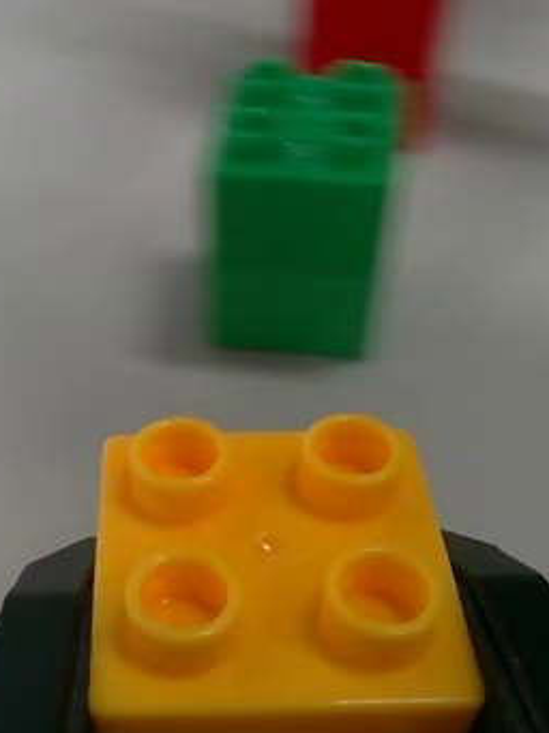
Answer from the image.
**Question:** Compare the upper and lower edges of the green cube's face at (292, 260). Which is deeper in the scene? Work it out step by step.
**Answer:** Normal (right, down, forward): x=-0.09, y=0.63, z=-0.77
Result: lower

